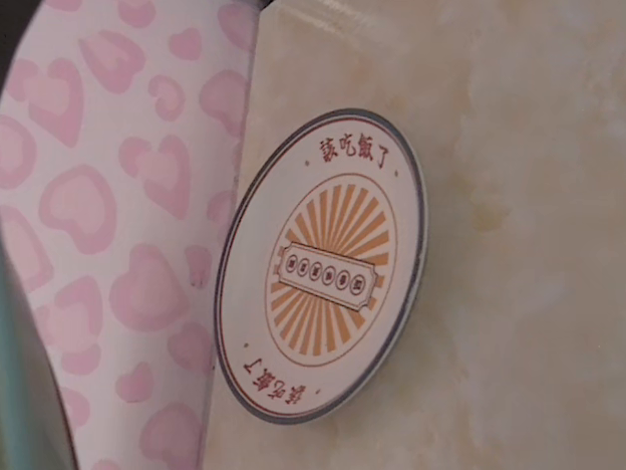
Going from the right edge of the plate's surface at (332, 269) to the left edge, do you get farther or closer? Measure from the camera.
farther
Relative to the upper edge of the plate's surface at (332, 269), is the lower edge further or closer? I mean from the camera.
closer
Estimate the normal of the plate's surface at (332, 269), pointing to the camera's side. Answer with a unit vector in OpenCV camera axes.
[-0.76, -0.26, -0.60]
